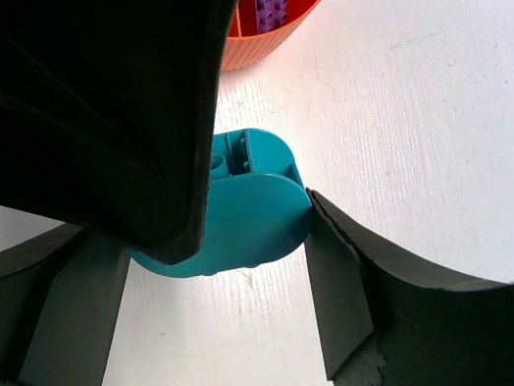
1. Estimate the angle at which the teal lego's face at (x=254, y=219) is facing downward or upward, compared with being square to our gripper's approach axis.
20 degrees up
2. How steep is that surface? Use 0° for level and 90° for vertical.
36 degrees
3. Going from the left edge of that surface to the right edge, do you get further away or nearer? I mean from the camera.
further away
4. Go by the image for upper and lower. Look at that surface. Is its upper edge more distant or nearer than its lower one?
nearer
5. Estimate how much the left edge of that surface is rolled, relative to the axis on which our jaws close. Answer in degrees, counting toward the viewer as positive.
5
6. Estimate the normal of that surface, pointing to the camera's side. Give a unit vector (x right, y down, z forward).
(0.13, 0.59, -0.80)
